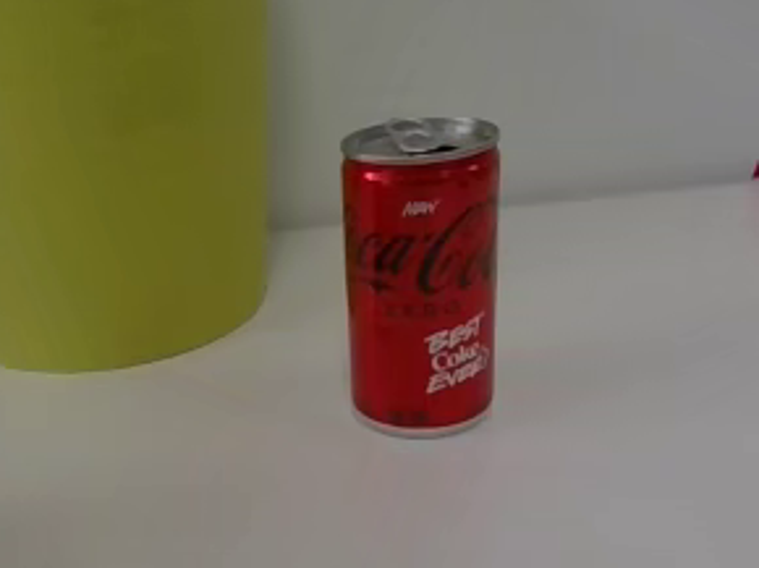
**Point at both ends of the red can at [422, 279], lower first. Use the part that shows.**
[425, 433] and [419, 119]

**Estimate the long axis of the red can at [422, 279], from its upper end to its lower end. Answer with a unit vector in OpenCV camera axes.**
x=0.05, y=0.92, z=0.38

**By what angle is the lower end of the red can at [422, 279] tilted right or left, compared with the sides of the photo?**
Right by 1°.

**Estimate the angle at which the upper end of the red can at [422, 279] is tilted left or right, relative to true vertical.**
Left by 1°.

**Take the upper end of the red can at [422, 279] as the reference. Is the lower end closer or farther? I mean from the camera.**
Farther.

